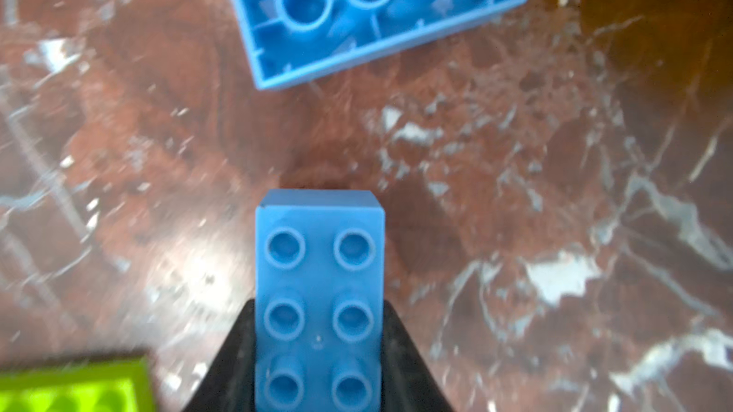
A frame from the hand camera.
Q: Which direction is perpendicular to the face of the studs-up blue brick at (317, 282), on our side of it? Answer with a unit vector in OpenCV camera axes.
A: [0.14, 0.22, -0.97]
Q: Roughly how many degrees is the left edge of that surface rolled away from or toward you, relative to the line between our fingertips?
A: 1 degree away from me
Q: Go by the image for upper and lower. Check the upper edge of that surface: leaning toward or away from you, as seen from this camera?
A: toward me
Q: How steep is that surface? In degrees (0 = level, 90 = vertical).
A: 4 degrees
